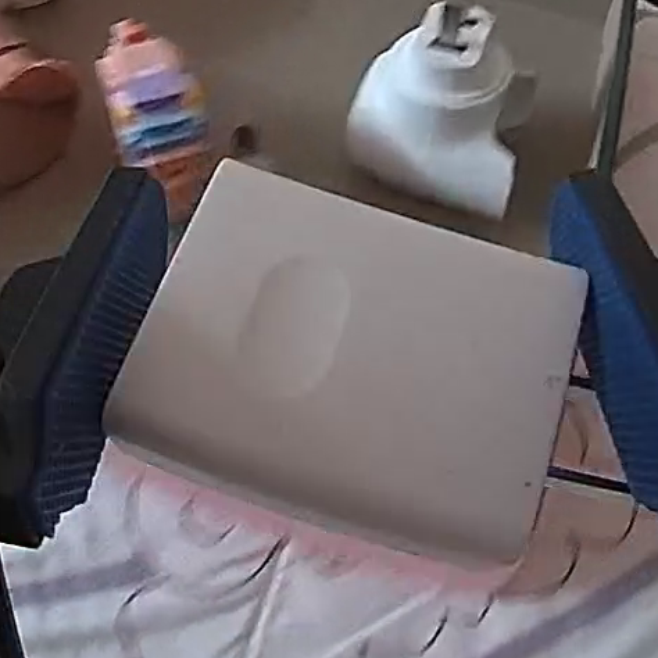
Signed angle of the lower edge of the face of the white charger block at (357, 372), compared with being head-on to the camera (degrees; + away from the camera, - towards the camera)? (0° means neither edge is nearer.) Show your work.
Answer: Normal (right, down, forward): (0.01, -0.38, -0.92)
Result: -20
